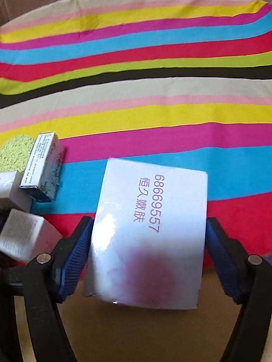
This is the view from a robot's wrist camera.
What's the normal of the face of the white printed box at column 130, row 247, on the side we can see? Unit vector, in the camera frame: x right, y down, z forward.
x=-0.04, y=-0.32, z=-0.95
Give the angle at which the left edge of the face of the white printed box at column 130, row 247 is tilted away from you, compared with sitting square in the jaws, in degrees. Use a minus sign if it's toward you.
-1
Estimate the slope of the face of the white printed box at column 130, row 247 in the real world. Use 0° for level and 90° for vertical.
13°
